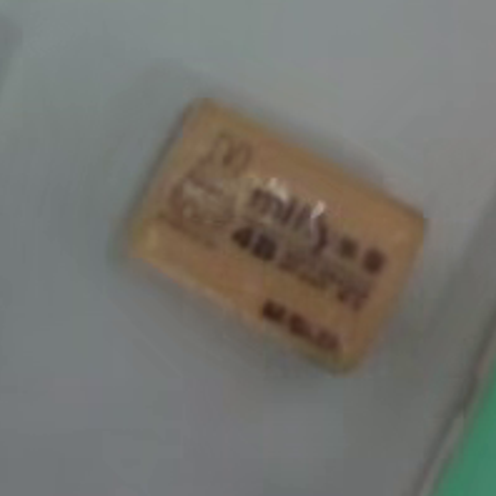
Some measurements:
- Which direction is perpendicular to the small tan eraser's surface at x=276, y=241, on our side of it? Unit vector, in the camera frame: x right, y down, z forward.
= x=0.13, y=0.01, z=-0.99
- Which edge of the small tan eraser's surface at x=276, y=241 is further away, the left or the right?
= Right.
